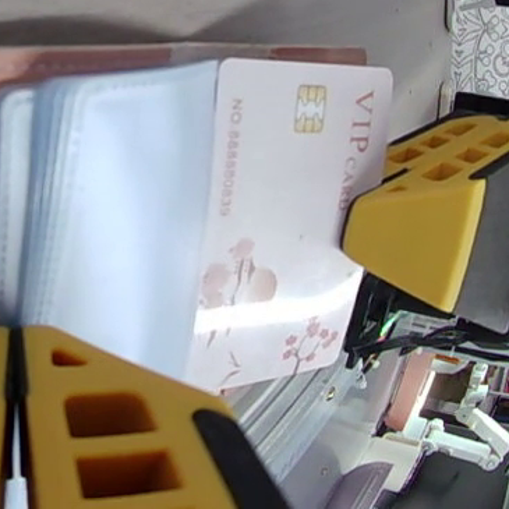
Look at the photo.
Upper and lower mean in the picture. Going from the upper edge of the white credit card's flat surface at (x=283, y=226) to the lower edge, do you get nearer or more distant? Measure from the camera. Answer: more distant
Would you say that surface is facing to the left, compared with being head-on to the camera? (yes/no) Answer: no
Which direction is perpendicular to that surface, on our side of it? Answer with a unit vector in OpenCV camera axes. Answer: x=0.55, y=0.39, z=-0.74
